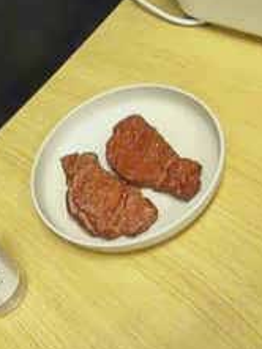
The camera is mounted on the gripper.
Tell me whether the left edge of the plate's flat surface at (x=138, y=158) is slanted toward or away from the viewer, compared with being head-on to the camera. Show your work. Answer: Normal (right, down, forward): [-0.29, -0.57, -0.77]
Result: Away from the viewer.
